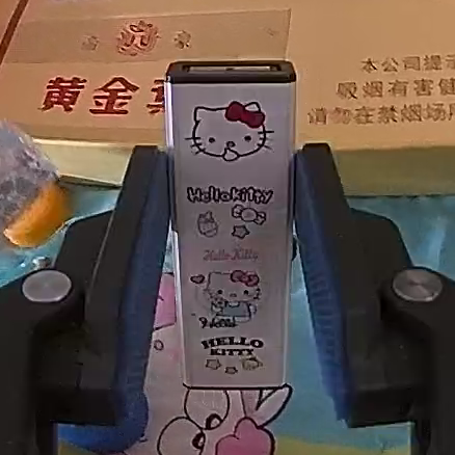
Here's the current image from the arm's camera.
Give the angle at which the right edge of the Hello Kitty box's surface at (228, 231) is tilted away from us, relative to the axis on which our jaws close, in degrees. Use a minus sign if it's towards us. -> -3
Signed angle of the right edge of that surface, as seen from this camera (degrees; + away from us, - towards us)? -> -4
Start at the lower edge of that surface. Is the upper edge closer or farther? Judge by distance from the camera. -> closer
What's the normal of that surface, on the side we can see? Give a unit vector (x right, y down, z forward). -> x=-0.06, y=0.34, z=-0.94
